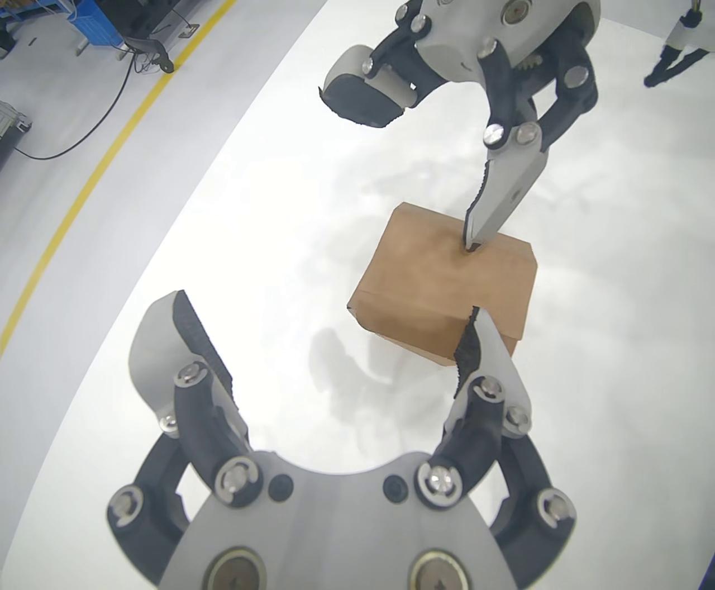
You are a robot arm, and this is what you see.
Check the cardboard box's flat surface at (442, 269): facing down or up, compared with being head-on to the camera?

up

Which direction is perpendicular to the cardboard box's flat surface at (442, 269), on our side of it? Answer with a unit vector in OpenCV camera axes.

(-0.02, -0.39, -0.92)

